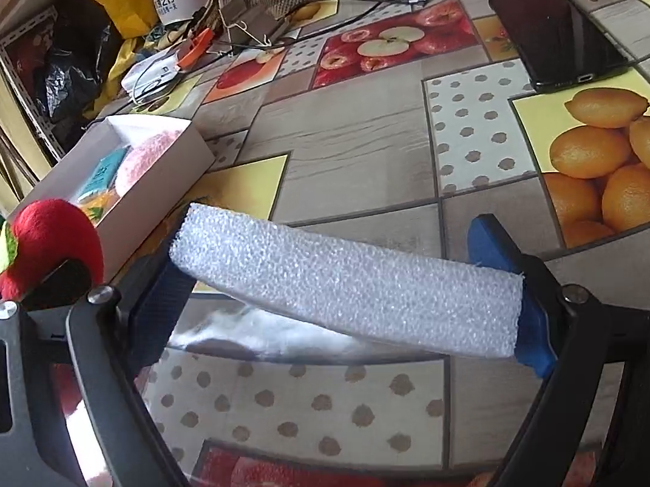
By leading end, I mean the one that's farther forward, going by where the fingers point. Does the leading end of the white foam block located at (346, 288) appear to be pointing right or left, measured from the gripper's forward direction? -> Left.
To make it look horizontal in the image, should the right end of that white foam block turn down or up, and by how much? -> Turn it up by 14°.
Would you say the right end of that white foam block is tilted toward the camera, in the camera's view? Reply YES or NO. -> YES
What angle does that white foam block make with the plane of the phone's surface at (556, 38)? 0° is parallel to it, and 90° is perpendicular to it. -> 17°.
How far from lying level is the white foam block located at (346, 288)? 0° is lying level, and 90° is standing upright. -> 16°.
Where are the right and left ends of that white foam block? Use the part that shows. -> (521, 320) and (176, 231)
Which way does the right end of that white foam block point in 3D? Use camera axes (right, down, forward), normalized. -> x=0.92, y=0.23, z=-0.31
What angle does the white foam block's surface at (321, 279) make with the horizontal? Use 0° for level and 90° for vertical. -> 22°.
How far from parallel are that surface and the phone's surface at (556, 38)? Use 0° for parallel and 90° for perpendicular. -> 21°.
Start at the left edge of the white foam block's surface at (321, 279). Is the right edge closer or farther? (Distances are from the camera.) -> Closer.
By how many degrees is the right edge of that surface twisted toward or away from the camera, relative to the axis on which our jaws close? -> Toward by 13°.
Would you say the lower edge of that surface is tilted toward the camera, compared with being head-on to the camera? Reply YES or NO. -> YES
